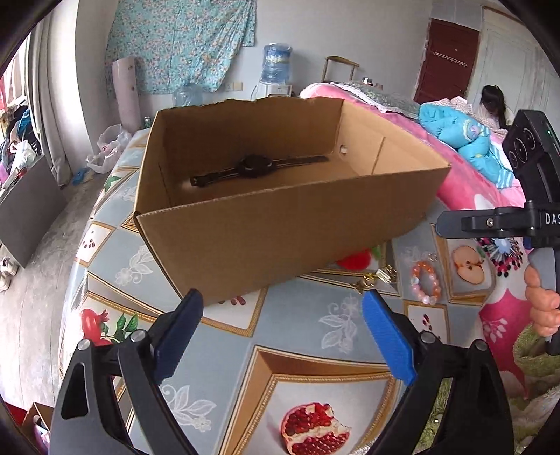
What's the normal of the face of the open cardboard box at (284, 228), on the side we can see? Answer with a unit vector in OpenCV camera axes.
x=0.39, y=0.71, z=-0.59
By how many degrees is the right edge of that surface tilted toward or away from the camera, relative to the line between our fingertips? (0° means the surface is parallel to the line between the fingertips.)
23° away from the camera
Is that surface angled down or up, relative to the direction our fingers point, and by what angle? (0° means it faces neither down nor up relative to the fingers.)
37° down
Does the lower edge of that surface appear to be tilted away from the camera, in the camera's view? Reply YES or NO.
YES
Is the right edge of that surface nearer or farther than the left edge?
farther
